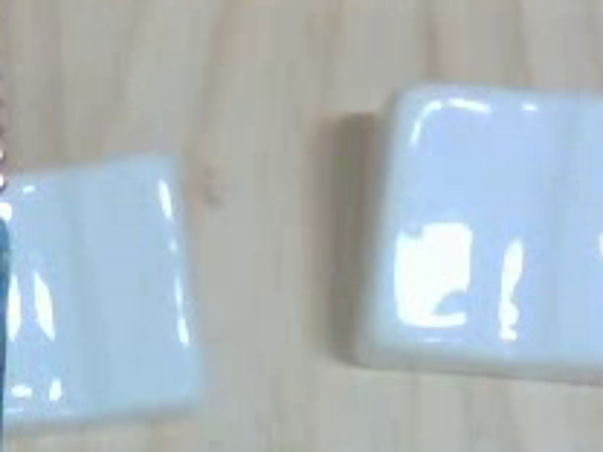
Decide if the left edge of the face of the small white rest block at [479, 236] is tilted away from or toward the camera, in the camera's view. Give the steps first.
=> Normal (right, down, forward): (0.11, -0.13, -0.99)
Result: Toward
